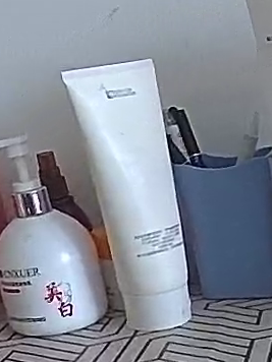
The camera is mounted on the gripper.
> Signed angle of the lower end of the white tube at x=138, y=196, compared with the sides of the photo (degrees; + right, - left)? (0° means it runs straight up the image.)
10
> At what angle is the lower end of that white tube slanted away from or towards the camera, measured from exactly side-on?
Away by 4°
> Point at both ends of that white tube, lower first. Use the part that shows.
x=158, y=330 and x=113, y=64
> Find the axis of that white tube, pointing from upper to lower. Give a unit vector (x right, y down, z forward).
(0.14, 0.99, 0.04)
